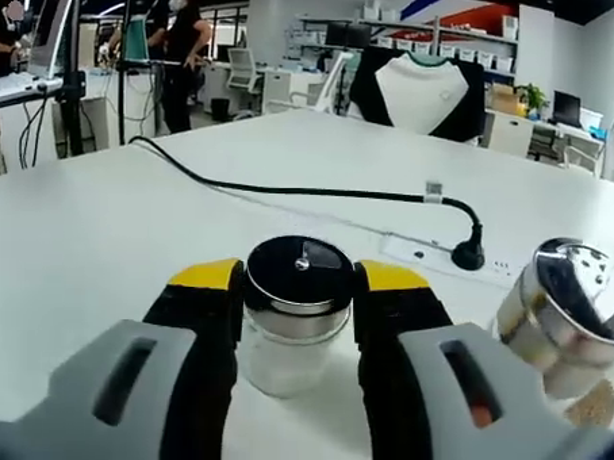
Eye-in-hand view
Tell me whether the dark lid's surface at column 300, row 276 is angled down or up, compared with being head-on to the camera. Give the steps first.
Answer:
Normal (right, down, forward): x=0.11, y=-0.77, z=-0.63
Result: Up
